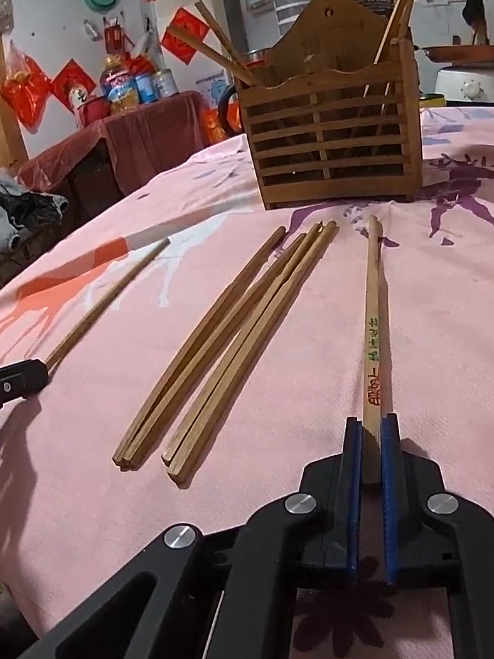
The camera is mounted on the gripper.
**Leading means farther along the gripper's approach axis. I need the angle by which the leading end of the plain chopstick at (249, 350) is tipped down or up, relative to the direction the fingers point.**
25° up

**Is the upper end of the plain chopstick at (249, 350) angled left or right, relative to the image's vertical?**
Right

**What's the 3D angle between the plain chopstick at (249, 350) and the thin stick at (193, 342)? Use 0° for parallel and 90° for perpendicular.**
2°

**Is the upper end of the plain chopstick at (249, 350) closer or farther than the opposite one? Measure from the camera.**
Farther

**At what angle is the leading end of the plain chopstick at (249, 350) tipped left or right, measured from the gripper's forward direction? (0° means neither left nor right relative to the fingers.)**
13° right

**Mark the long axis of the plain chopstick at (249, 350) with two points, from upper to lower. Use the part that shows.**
(335, 223) and (173, 481)

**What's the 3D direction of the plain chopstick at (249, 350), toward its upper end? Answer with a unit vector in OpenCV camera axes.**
(0.44, -0.63, 0.64)

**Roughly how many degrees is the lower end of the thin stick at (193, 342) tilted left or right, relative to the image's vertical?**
36° left

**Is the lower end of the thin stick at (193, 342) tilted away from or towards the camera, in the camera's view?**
Towards the camera

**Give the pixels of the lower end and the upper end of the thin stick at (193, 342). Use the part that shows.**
(113, 462) and (285, 228)

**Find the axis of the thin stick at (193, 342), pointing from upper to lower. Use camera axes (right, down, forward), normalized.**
(-0.41, 0.62, -0.66)

